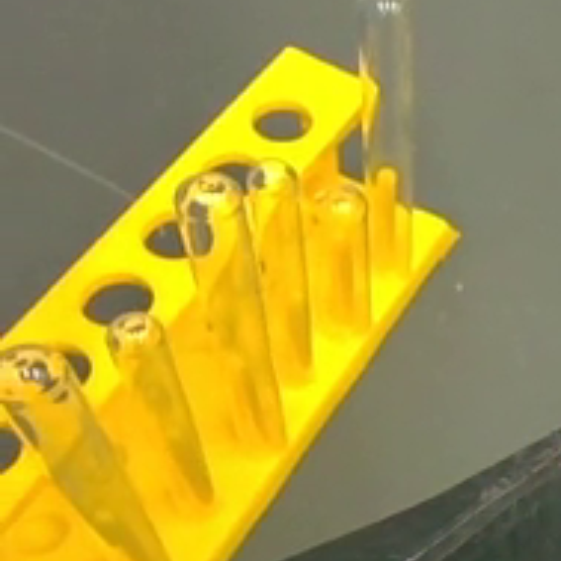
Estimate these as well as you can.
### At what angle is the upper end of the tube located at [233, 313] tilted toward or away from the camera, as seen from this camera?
toward by 46°

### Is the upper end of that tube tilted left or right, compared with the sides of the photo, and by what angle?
left by 11°

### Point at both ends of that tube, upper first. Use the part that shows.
[206, 173] and [259, 451]

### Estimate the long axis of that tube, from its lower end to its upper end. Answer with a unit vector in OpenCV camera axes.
(-0.09, -0.71, -0.70)

